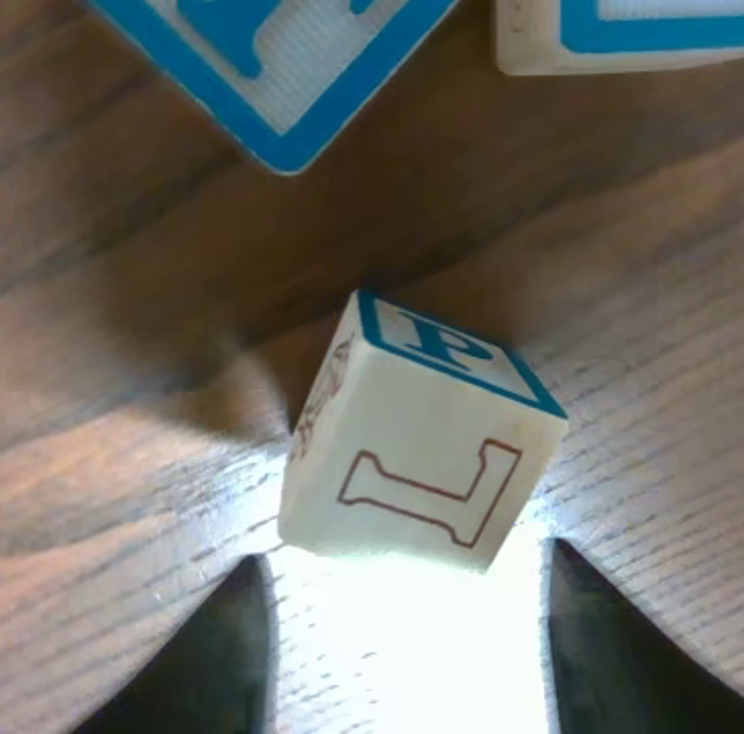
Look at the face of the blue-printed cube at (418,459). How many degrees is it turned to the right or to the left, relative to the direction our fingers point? to the right by 8°
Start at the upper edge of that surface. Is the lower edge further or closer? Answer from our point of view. further
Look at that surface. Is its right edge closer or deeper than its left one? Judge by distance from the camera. deeper
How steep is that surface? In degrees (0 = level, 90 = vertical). 6°
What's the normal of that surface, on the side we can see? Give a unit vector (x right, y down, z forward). x=0.11, y=0.26, z=-0.96
